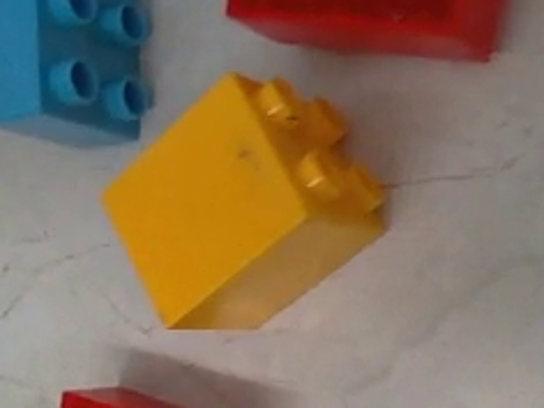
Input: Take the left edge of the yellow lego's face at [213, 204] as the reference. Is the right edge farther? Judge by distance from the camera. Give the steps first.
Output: Normal (right, down, forward): (-0.53, -0.12, -0.84)
Result: No
